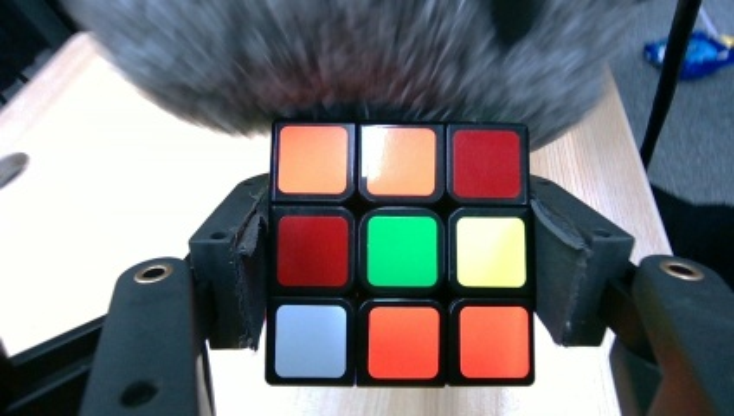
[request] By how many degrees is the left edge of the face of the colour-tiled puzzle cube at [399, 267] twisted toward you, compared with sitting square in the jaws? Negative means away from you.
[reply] 0
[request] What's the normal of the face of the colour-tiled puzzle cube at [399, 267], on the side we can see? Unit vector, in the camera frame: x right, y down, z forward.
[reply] x=0.00, y=-0.10, z=-0.99
